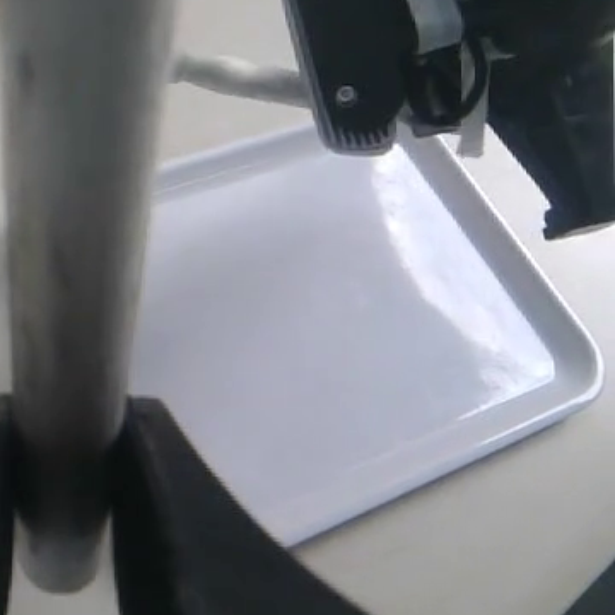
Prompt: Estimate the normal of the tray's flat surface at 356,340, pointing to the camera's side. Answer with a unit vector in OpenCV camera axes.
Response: x=0.35, y=-0.43, z=-0.83

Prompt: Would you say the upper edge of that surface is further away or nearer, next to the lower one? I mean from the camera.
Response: Further away

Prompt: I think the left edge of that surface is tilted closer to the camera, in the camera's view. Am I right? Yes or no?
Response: Yes

